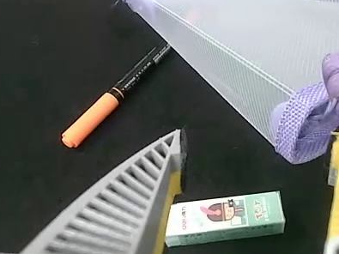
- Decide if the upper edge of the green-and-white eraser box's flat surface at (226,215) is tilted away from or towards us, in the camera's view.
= away
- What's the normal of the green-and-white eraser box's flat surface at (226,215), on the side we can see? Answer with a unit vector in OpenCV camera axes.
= (-0.21, -0.56, -0.80)
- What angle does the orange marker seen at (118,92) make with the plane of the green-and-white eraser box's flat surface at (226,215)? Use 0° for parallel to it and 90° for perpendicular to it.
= 7°
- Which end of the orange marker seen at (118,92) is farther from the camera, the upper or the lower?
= upper
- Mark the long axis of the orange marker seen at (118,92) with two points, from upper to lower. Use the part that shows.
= (166,43) and (65,145)
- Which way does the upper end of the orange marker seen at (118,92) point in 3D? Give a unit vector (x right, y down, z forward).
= (0.54, -0.69, 0.49)
